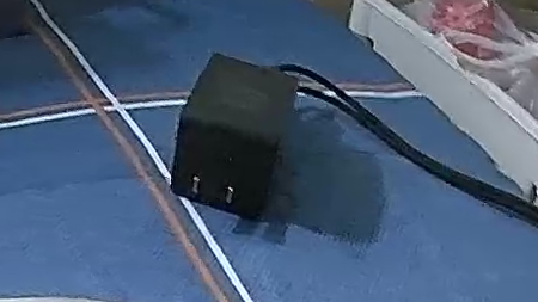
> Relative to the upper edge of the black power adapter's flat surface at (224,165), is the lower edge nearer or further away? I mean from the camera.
Further away.
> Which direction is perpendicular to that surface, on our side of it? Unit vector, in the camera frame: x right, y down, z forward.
[-0.11, 0.47, -0.87]
